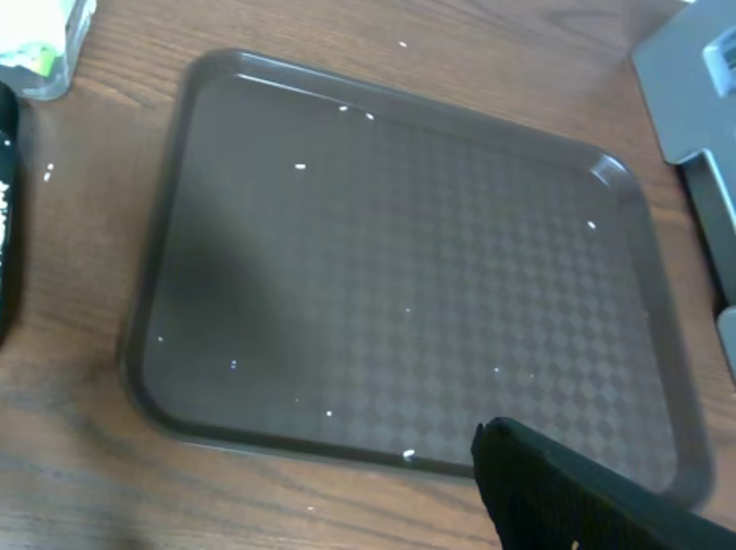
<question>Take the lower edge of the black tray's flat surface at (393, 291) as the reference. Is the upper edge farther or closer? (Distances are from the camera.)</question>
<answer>farther</answer>
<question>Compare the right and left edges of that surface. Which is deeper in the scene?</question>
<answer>the right edge</answer>
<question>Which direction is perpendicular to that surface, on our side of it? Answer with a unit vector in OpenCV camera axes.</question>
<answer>[0.43, -0.37, -0.82]</answer>
